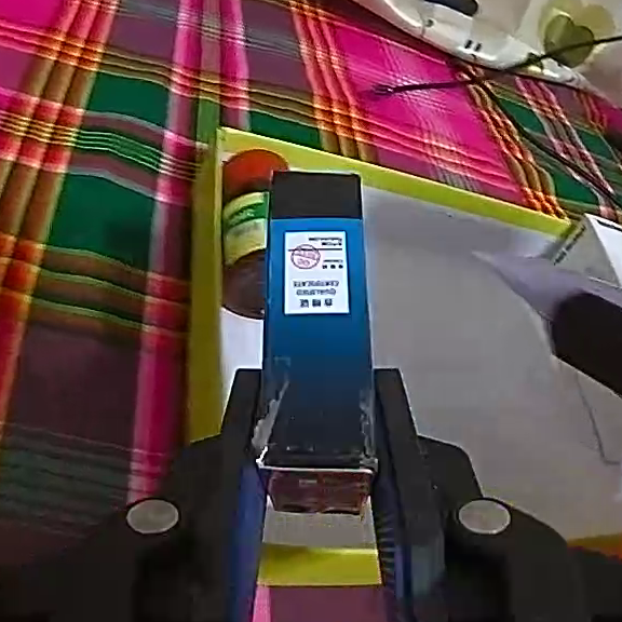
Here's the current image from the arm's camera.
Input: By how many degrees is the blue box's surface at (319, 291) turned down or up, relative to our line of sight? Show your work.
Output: Normal (right, down, forward): [-0.05, -0.42, -0.91]
Result: up by 27 deg
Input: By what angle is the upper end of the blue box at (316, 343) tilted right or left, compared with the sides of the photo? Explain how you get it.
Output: Ends: upper (314, 171); lower (319, 514)
Result: left by 1 deg
